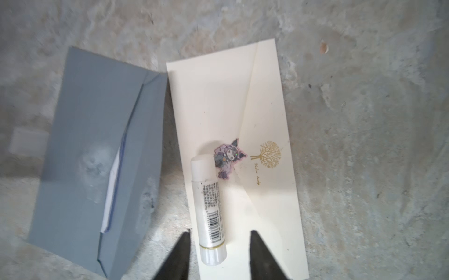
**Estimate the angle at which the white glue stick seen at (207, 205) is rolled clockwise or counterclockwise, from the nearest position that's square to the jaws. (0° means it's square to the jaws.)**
counterclockwise by 7°

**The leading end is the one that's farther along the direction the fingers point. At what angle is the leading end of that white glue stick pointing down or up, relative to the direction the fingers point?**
up by 67°

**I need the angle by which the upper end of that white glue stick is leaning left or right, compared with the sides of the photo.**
left by 7°

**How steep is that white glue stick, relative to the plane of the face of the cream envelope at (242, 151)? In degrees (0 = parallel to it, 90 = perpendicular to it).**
2°

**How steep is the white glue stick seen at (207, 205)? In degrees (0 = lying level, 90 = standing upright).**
2°

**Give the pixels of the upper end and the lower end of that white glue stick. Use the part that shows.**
(201, 154) and (214, 265)

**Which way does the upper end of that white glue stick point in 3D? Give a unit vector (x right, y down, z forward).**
[-0.12, -0.99, -0.01]

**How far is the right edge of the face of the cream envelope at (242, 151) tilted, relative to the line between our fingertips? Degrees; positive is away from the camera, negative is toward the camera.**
-6

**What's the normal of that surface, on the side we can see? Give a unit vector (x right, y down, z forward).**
[-0.05, -0.03, -1.00]

